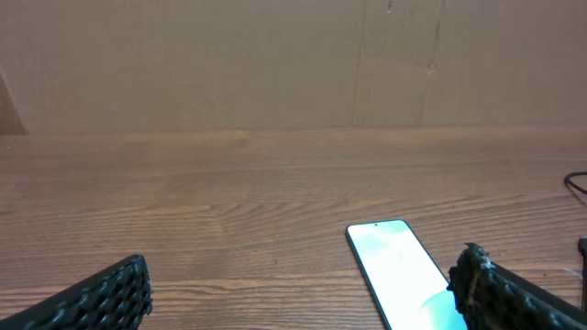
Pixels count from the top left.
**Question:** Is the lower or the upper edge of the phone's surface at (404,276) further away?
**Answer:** The upper edge.

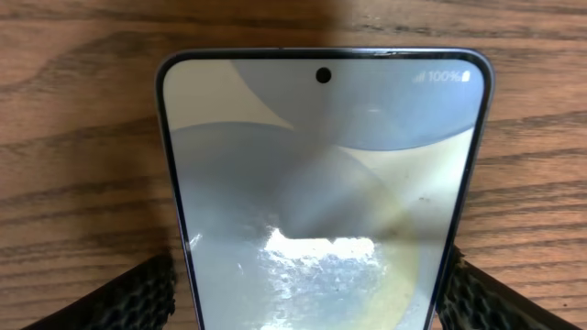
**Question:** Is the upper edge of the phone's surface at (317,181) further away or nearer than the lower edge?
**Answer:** Nearer.

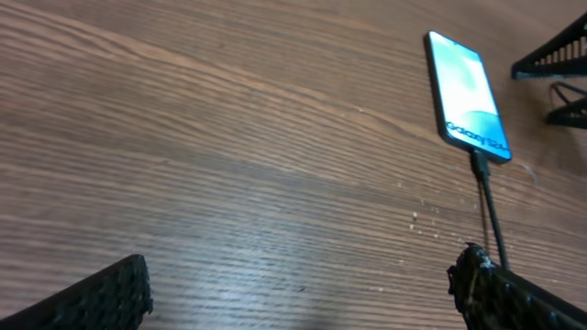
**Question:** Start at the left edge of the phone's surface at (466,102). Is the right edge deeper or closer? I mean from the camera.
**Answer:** Deeper.

